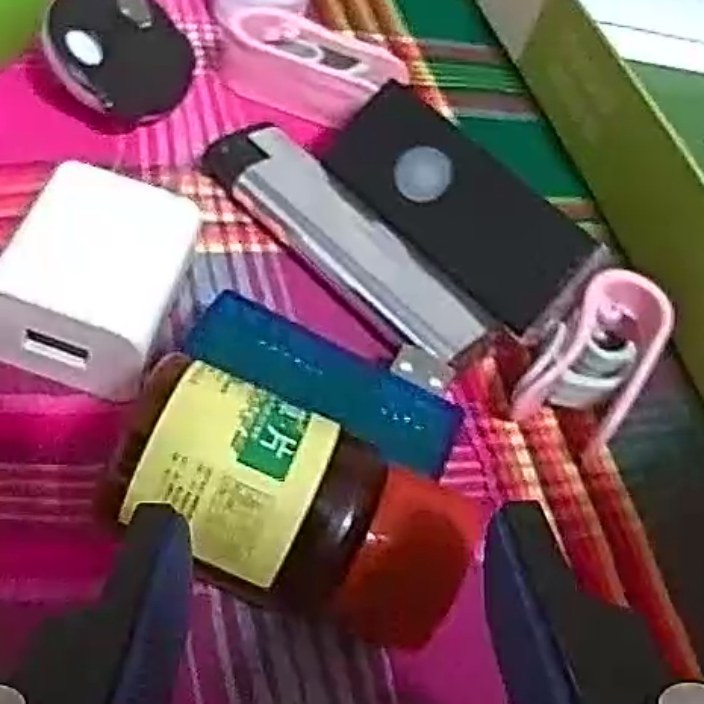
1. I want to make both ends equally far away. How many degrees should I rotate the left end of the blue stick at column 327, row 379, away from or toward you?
turn it 5° toward me
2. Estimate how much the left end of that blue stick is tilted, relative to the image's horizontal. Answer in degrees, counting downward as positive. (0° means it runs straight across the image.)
-28
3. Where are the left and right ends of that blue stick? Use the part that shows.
column 198, row 310 and column 456, row 447
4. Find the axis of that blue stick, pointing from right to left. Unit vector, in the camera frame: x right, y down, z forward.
[-0.88, -0.47, 0.07]
